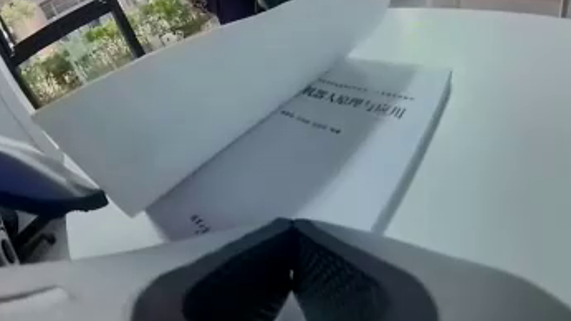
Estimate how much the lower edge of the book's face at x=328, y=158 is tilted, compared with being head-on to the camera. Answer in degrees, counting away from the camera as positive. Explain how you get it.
Normal (right, down, forward): (-0.28, -0.67, -0.69)
Result: -43
